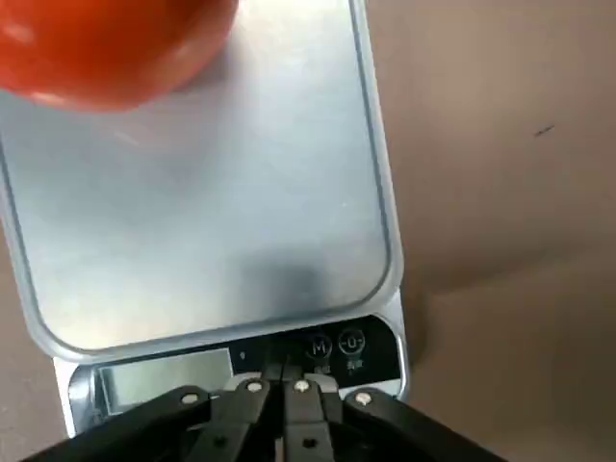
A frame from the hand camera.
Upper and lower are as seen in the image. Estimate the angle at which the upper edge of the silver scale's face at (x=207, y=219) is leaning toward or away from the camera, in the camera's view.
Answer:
toward by 1°
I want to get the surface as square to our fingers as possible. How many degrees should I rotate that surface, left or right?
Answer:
turn it left by 5°
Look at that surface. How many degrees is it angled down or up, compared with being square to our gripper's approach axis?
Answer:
up by 4°
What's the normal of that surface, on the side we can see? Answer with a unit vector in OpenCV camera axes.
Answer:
x=0.06, y=0.04, z=-1.00
